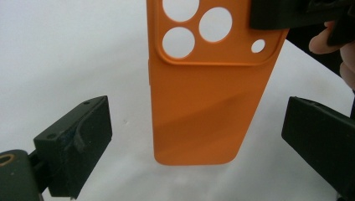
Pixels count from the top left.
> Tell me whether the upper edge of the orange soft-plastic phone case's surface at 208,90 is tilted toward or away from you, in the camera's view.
toward
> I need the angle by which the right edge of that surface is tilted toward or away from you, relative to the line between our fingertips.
4° away
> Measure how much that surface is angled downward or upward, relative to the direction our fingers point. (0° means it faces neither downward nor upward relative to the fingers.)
22° down
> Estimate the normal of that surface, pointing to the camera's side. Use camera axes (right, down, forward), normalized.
(0.07, 0.63, -0.77)
